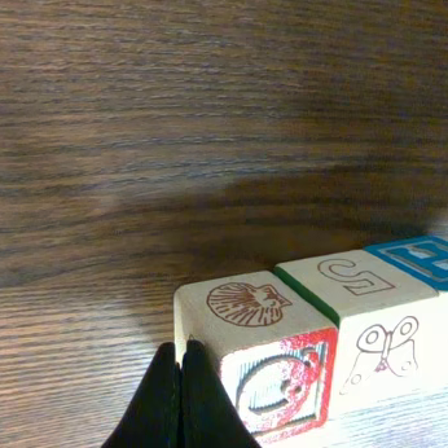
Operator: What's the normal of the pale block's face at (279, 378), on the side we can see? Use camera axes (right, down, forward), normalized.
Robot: (0.41, 0.31, -0.86)
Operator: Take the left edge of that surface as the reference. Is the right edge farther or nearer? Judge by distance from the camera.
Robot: Farther
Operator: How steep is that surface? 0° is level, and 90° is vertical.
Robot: 0°
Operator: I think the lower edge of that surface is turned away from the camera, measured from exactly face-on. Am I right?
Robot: Yep
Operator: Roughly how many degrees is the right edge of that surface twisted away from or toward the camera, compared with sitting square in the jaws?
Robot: Away from the camera by 19°
